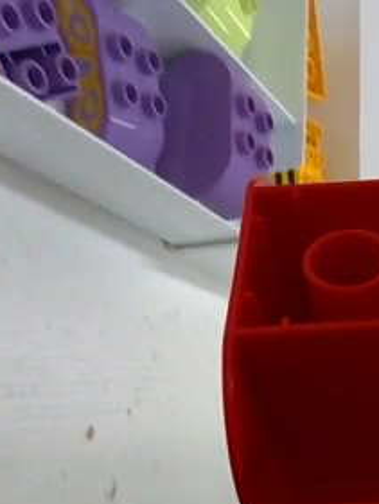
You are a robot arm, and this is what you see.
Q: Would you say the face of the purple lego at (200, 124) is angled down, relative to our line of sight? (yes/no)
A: No
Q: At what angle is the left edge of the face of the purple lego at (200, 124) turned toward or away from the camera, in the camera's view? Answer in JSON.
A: {"direction": "away", "degrees": 32}
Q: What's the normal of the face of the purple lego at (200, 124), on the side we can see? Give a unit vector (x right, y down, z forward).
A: [-0.52, -0.24, -0.82]
